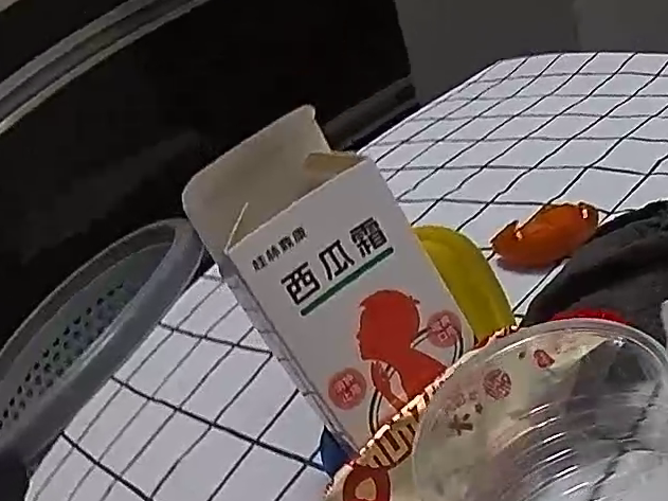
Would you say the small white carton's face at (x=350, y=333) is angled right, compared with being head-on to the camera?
yes

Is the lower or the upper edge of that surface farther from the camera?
lower

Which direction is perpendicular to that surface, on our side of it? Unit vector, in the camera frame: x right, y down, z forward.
[0.25, 0.17, -0.95]

